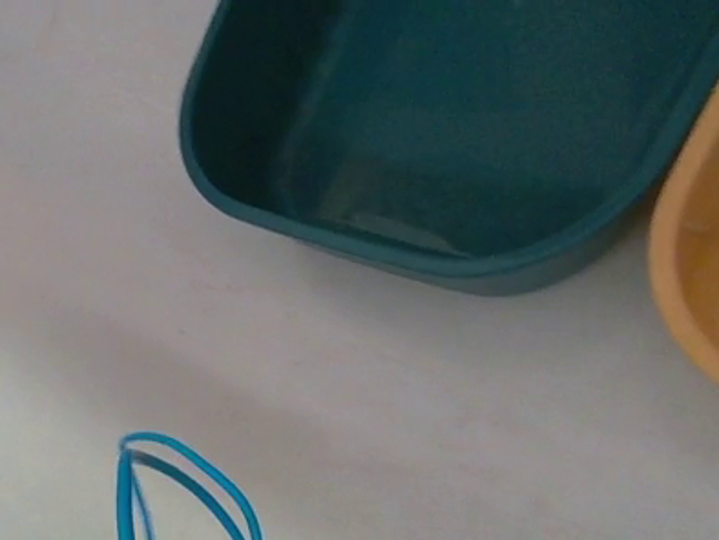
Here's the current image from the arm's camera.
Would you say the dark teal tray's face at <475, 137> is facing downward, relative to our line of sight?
No
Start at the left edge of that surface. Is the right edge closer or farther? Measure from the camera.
Closer
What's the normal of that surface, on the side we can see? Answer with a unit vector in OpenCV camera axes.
[-0.31, -0.32, -0.90]
